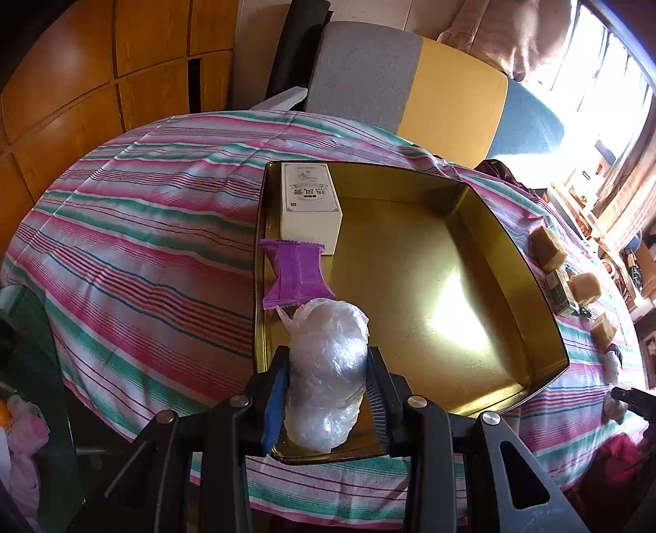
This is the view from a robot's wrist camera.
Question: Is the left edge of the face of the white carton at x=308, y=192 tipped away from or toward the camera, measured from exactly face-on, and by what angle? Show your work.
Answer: Normal (right, down, forward): (0.12, -0.63, -0.77)
Result: Toward by 7 deg.

